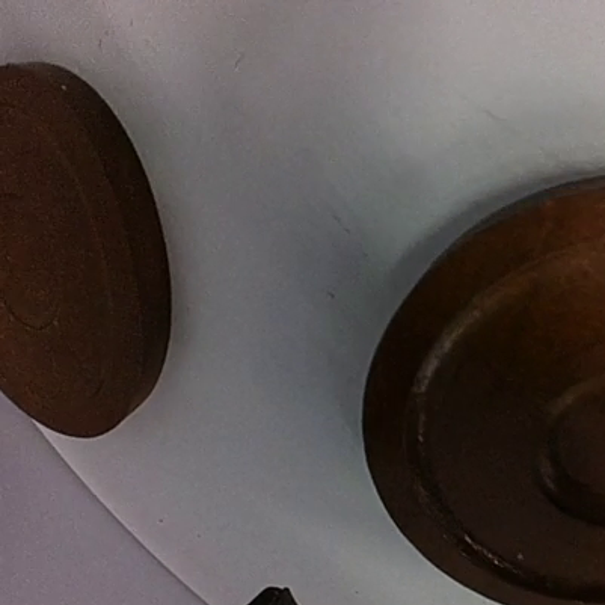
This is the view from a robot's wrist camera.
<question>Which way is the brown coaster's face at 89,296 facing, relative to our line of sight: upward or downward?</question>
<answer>Down.</answer>
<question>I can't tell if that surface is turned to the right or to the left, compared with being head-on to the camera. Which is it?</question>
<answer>Left.</answer>
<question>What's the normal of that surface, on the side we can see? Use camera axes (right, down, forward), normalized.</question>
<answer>(-0.51, 0.28, -0.82)</answer>
